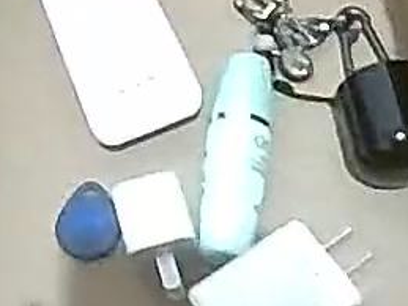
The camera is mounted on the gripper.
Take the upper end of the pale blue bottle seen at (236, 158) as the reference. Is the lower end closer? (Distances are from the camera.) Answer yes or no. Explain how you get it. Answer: Ends: lower (221, 265); upper (250, 50)
Axis, upper to lower (right, down, forward): (-0.13, 0.87, -0.47)
Result: Yes
